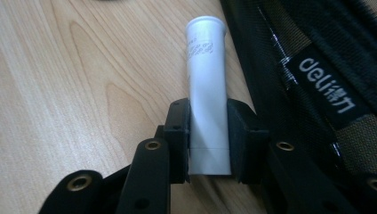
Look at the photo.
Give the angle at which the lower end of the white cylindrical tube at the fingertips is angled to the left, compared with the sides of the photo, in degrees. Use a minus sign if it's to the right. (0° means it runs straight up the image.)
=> -2
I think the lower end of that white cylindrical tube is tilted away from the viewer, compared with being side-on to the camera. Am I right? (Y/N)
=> N
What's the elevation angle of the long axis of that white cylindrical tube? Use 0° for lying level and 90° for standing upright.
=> 6 degrees
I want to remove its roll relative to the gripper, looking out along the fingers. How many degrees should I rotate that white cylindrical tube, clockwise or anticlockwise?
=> turn it clockwise by 1 degree
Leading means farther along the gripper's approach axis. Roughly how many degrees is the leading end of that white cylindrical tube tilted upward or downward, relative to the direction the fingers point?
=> up by 56 degrees
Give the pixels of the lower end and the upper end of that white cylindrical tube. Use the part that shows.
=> (212, 174) and (205, 16)
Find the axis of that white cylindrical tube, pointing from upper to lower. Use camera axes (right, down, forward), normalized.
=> [0.01, 0.96, -0.27]
